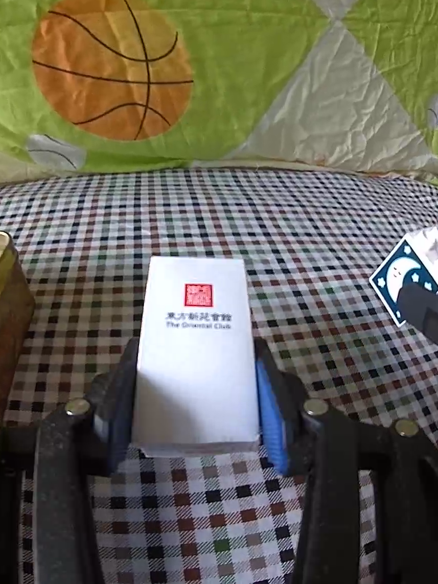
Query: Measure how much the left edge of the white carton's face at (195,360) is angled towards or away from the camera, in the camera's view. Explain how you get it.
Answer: Normal (right, down, forward): [0.10, -0.56, -0.82]
Result: towards by 2 degrees
